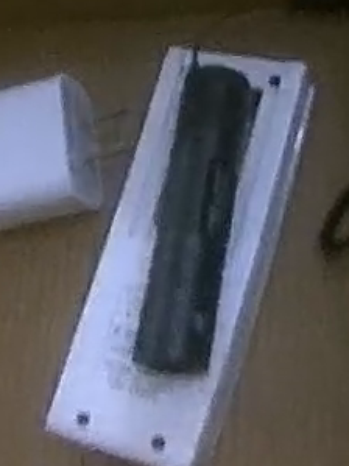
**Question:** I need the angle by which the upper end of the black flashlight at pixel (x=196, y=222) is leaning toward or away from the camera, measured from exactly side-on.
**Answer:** away by 24 degrees

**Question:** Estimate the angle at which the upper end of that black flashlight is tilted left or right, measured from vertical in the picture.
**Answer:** right by 9 degrees

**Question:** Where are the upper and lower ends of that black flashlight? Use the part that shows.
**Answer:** (x=220, y=66) and (x=169, y=377)

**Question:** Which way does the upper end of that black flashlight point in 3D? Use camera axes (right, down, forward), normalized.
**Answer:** x=0.15, y=-0.91, z=0.38

